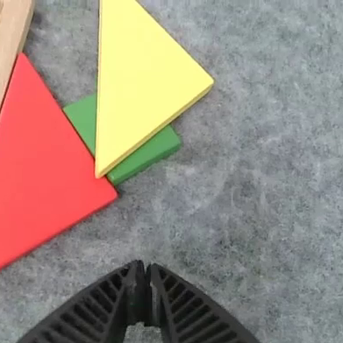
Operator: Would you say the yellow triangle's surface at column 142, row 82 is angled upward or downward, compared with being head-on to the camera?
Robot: upward
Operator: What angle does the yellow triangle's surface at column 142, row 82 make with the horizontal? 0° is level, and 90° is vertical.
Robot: 2 deg
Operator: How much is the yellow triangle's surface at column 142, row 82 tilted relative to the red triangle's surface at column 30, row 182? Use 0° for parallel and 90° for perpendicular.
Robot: 1 deg
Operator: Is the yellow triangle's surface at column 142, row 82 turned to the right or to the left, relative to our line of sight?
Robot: to the right
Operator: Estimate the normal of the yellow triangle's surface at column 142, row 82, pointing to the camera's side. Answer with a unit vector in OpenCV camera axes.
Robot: x=0.30, y=-0.35, z=-0.89
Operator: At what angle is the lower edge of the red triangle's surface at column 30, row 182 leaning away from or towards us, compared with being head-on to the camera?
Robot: 18 deg towards us
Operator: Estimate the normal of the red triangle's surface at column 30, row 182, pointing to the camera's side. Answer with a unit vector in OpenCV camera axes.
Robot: x=0.28, y=-0.34, z=-0.90
